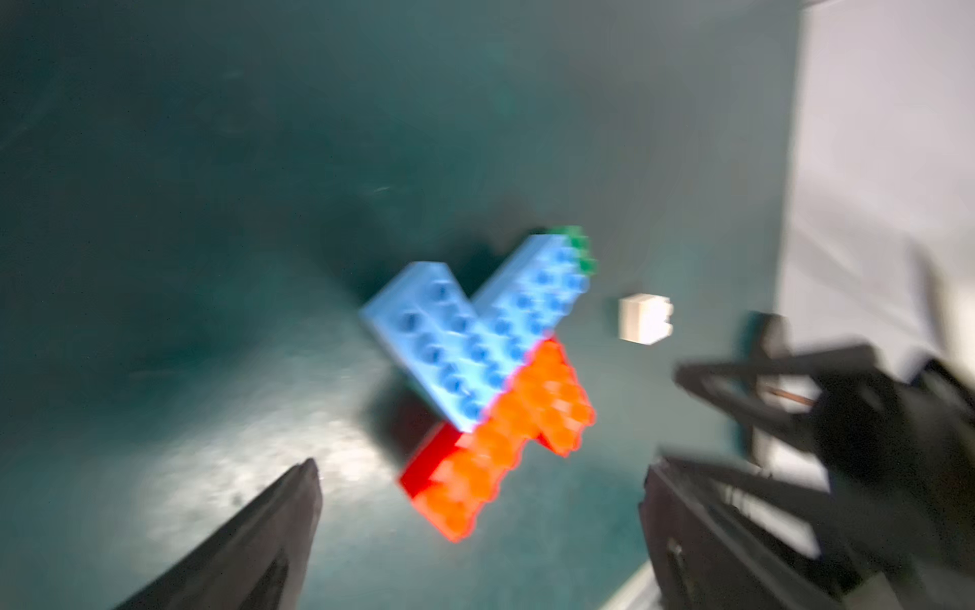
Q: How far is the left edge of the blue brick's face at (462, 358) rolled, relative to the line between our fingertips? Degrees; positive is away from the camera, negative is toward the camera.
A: -32
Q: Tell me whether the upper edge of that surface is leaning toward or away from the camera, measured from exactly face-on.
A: toward
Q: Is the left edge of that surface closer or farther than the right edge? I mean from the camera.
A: closer
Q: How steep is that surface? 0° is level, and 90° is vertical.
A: 6°
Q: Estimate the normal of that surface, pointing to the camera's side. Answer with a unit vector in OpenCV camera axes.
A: x=0.54, y=0.08, z=-0.84
